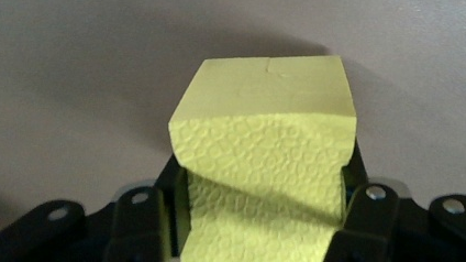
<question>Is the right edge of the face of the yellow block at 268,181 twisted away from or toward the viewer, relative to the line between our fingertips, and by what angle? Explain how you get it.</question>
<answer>Normal (right, down, forward): x=-0.15, y=0.38, z=-0.91
Line between the fingertips: x=0.99, y=0.01, z=-0.14
Result: Toward the viewer by 1°</answer>
